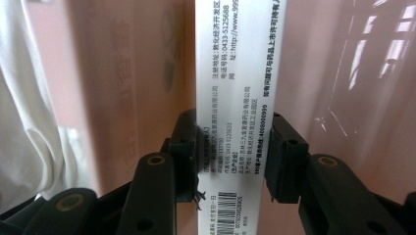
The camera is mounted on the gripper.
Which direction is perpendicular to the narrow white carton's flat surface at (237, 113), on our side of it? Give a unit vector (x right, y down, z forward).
(-0.03, 0.35, -0.94)
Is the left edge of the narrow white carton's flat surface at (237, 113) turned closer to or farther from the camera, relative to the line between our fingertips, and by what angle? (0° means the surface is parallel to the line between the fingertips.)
Farther by 2 degrees
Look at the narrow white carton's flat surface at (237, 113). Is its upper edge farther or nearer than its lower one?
Nearer
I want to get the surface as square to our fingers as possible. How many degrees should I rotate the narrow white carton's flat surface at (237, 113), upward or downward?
Turn it up by 3 degrees
